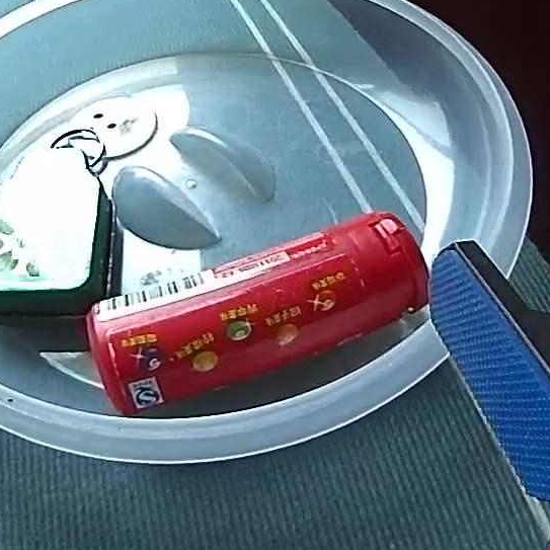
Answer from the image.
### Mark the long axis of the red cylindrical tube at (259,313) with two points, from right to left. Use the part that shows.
(418,245) and (96,368)

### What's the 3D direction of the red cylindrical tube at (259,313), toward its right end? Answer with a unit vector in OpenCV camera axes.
[0.91, -0.35, 0.21]

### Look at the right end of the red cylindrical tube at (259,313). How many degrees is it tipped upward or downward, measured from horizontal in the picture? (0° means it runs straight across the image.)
21 degrees upward

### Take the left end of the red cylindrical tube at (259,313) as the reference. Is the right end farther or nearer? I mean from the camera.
farther

